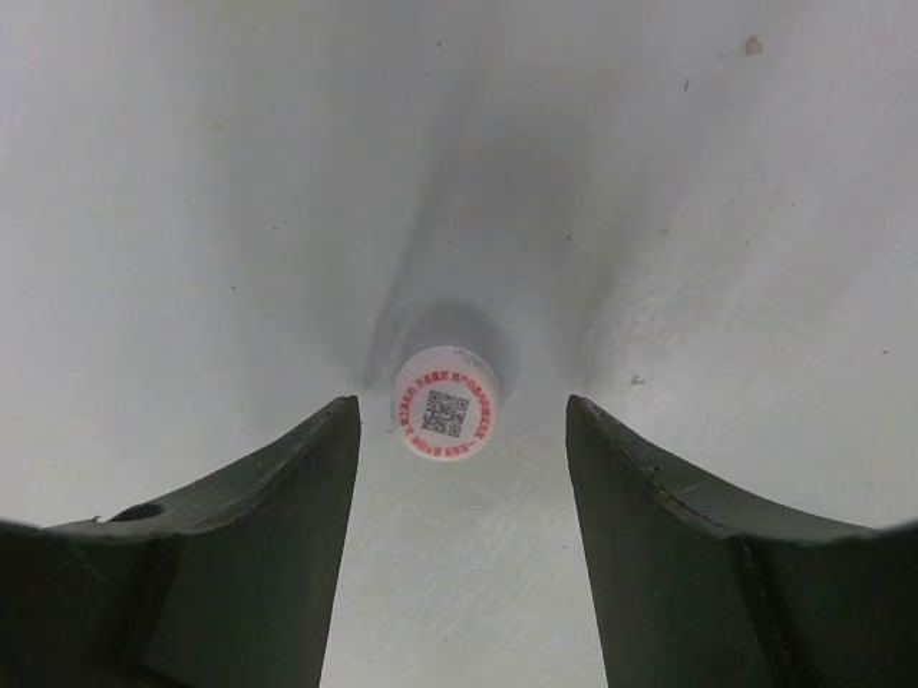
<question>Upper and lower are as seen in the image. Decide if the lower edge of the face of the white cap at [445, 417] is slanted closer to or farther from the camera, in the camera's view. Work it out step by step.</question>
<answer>Normal (right, down, forward): (-0.04, 0.26, -0.96)
Result: Farther from the camera</answer>
